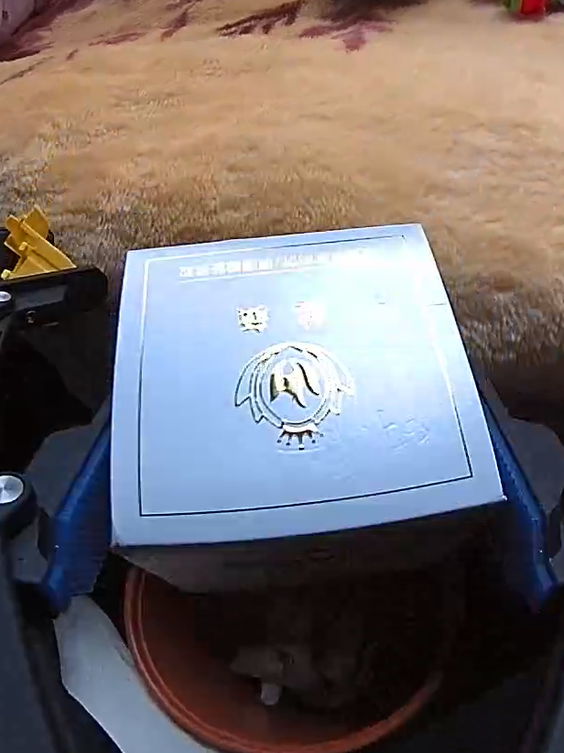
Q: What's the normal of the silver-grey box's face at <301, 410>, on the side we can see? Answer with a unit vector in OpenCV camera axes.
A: (-0.07, -0.49, -0.87)
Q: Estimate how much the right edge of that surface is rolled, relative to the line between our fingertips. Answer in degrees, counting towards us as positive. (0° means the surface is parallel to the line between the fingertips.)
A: 3
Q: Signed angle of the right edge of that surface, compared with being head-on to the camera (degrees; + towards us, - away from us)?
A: 3
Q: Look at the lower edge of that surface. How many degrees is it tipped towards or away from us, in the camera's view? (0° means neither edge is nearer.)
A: towards us by 26°
